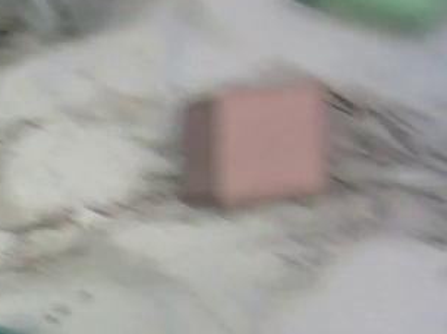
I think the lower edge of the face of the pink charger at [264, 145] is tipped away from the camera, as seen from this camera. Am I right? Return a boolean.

false

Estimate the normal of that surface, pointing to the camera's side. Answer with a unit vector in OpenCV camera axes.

[-0.03, -0.12, -0.99]

